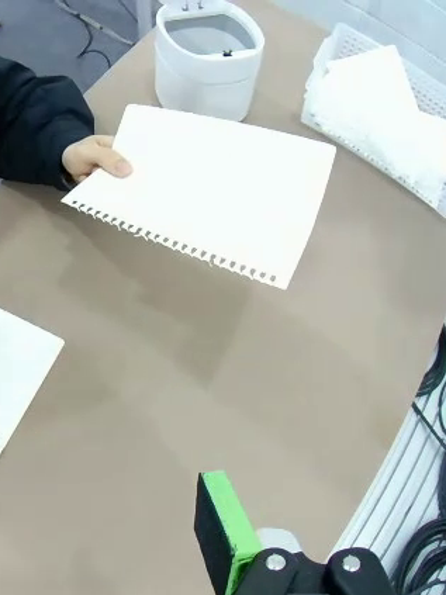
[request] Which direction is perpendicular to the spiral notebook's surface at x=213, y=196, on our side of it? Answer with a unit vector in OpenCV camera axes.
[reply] [-0.21, -0.31, -0.93]
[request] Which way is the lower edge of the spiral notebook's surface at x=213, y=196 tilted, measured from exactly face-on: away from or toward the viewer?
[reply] toward
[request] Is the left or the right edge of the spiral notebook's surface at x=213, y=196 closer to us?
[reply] right
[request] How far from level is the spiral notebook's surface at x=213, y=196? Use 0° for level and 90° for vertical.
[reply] 25°
